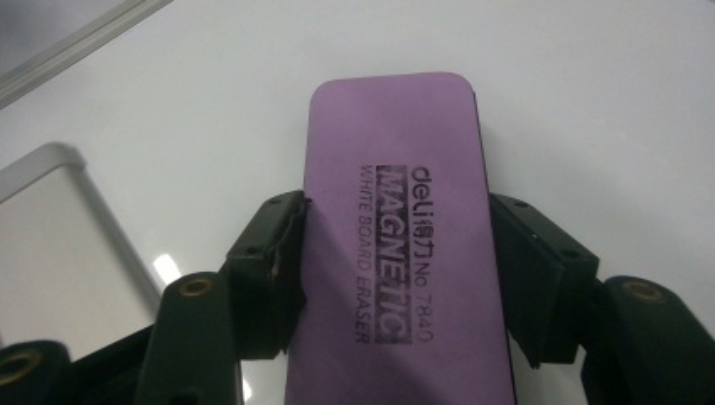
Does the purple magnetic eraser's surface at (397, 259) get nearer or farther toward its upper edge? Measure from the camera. farther
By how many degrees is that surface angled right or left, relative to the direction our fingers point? 10° left
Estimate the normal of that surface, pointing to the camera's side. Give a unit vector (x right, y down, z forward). [-0.12, -0.35, -0.93]
